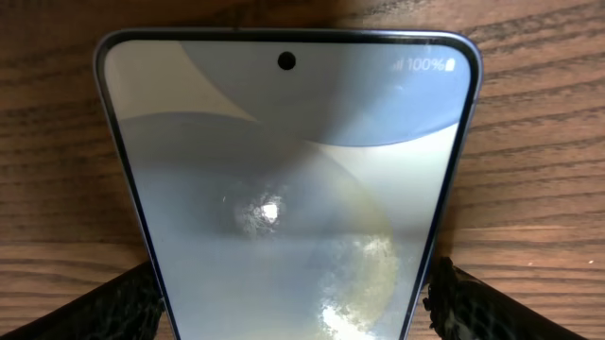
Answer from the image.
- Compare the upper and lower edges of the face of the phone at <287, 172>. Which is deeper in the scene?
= Lower.
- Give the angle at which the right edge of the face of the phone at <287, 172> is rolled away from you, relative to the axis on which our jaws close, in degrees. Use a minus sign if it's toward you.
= 0
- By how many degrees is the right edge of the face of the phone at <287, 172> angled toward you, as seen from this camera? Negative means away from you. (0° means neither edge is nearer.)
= 3
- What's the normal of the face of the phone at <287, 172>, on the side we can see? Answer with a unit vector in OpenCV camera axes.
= (-0.01, 0.43, -0.90)
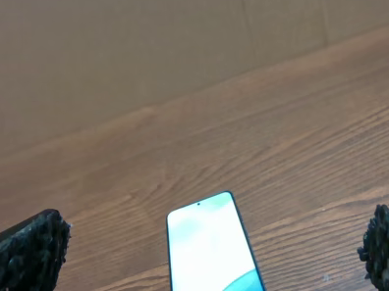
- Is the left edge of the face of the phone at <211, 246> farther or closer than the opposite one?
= Farther.
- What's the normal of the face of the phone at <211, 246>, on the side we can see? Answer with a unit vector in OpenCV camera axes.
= (-0.32, -0.79, -0.53)
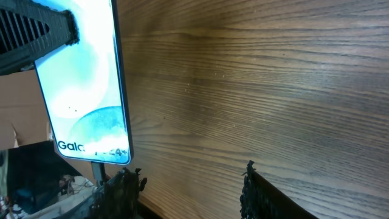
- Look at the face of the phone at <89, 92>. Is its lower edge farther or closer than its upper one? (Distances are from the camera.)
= Farther.
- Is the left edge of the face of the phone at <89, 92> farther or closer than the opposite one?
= Farther.
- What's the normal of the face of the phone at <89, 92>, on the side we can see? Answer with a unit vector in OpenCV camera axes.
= (-0.17, 0.34, -0.92)
